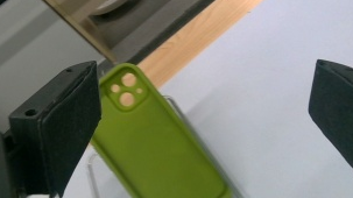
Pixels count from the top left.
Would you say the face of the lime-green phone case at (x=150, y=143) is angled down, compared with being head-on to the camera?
yes
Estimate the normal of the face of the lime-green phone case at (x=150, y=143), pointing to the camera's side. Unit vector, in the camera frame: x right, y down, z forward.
[-0.04, 0.08, -1.00]
